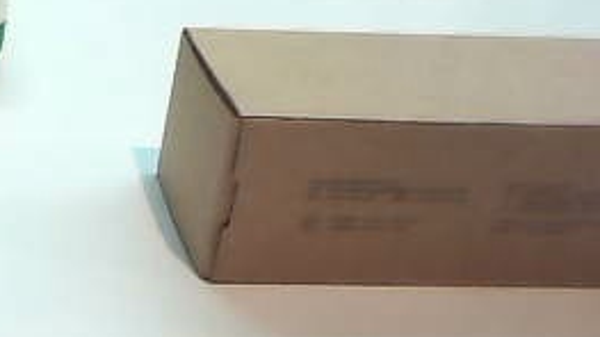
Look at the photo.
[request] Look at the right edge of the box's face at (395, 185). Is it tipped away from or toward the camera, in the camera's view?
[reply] away
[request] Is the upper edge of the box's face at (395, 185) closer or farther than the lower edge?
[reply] closer
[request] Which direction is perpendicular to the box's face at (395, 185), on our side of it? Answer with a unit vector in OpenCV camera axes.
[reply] [0.35, 0.53, -0.77]
